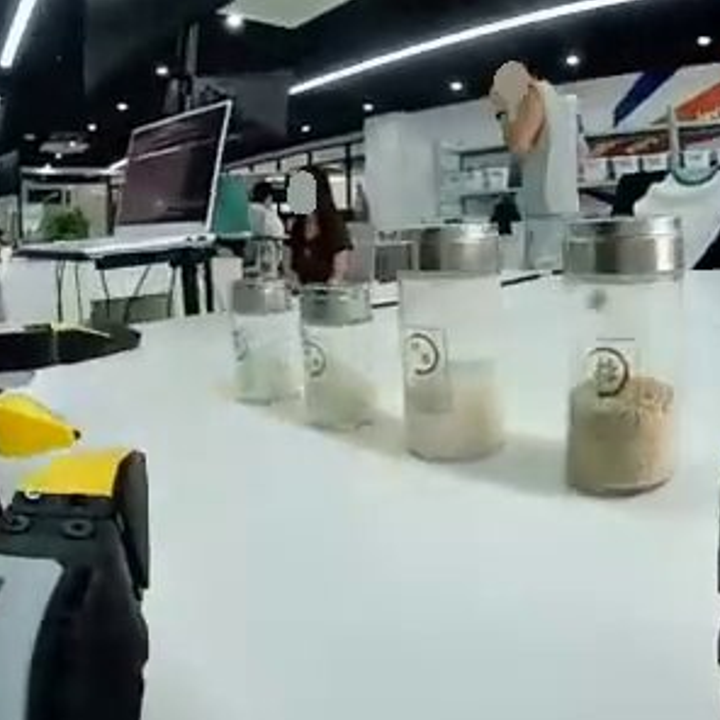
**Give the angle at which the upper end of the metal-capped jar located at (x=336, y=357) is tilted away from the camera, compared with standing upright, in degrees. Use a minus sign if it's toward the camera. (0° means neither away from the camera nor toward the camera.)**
0

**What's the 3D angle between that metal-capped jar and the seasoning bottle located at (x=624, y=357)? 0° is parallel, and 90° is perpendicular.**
2°

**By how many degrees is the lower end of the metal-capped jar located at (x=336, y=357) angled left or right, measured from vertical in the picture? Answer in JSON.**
{"direction": "right", "degrees": 2}

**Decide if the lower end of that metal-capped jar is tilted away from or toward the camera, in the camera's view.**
away

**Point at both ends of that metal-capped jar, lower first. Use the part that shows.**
(x=340, y=429) and (x=334, y=284)

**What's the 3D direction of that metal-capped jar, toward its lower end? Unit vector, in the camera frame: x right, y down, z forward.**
x=0.03, y=0.97, z=0.25

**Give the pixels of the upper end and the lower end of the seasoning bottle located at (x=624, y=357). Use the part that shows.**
(x=622, y=219) and (x=617, y=495)

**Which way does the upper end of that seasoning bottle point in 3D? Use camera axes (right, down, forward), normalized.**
x=-0.07, y=-0.97, z=-0.24

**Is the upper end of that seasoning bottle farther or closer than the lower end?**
closer

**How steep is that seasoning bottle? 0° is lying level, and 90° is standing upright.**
89°

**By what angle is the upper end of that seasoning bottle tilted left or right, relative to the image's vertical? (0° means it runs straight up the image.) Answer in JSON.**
{"direction": "right", "degrees": 1}

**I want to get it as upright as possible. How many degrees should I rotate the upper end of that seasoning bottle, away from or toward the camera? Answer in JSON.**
{"turn": "none", "degrees": 0}

